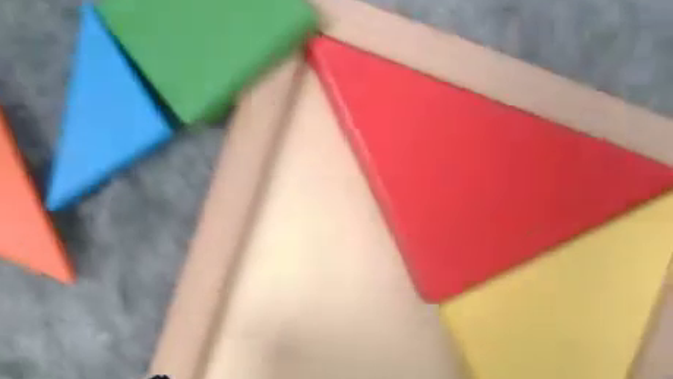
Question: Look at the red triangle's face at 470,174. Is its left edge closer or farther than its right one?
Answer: closer

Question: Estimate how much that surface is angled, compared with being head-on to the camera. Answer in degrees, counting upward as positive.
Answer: 5

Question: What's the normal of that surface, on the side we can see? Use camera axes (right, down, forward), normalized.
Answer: x=0.20, y=-0.08, z=-0.98

